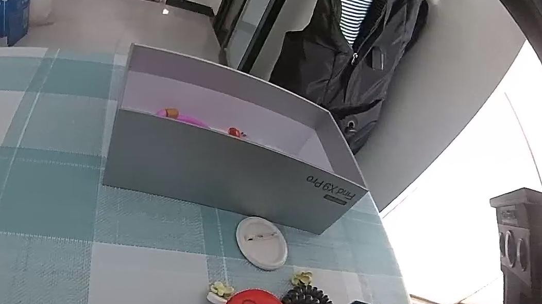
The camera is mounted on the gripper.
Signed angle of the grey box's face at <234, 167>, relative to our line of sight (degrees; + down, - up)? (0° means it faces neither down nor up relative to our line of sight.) 45
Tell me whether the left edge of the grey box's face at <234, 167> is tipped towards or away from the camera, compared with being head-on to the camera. Towards
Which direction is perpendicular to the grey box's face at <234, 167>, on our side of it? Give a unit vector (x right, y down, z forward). [0.19, 0.67, -0.72]
